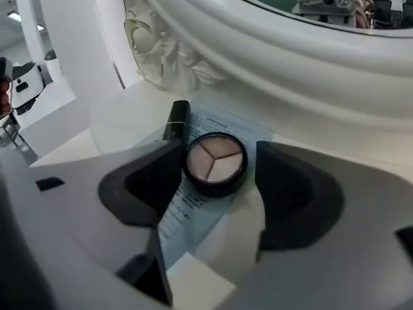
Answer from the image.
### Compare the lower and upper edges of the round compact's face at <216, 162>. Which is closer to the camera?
the lower edge

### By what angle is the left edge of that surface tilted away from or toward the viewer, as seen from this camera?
6° away from the viewer

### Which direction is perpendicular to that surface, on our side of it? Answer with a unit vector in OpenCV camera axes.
[-0.16, -0.34, -0.93]

